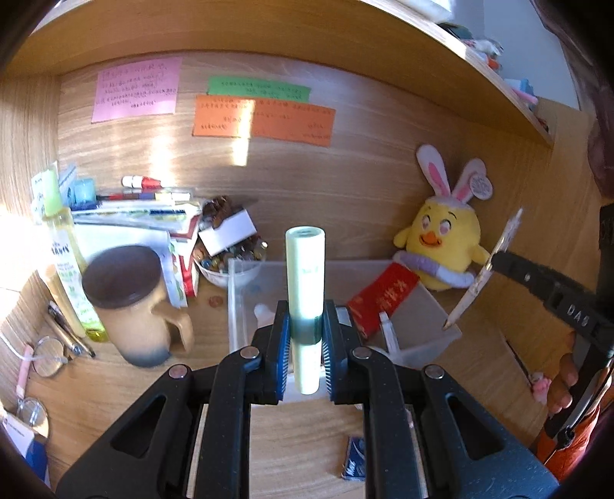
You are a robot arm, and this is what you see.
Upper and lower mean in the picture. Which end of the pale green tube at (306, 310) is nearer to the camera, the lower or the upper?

the upper end

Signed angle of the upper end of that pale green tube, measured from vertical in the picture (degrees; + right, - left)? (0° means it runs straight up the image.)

0

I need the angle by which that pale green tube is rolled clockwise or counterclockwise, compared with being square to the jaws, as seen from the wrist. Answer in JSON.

{"direction": "counterclockwise", "degrees": 1}

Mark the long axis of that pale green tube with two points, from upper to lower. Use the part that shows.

(306, 226) and (306, 394)

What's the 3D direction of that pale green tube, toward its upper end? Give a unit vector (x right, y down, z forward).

[0.00, -0.95, -0.30]

